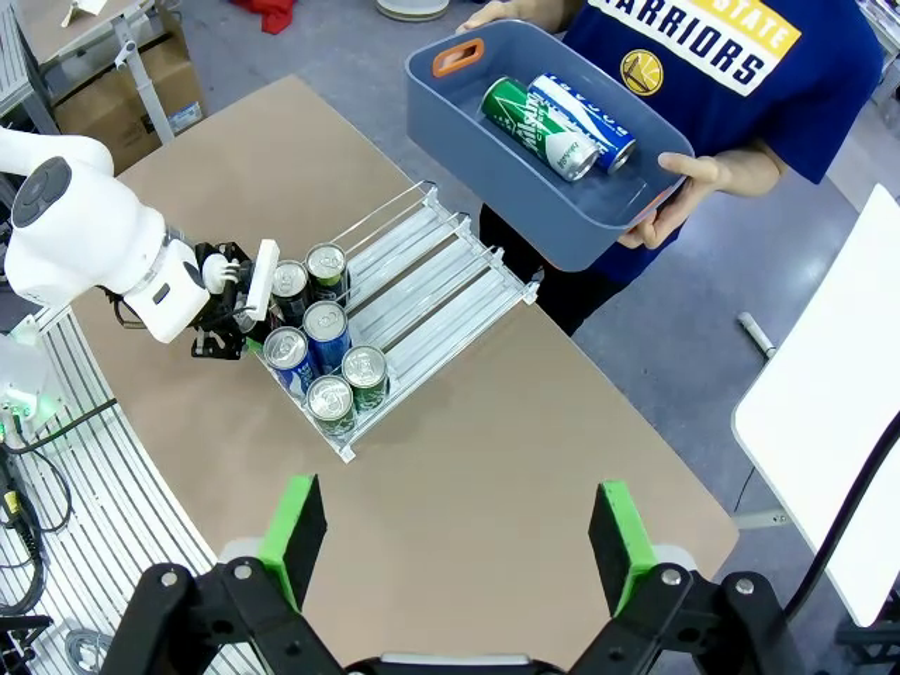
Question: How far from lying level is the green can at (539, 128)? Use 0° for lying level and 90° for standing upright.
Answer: 3°.

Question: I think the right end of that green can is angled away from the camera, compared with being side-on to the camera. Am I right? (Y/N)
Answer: N

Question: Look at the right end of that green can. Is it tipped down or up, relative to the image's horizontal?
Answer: Down.

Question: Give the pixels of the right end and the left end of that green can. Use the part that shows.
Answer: (588, 170) and (489, 88)

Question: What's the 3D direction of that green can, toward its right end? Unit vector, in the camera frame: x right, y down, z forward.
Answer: (0.70, 0.70, -0.13)

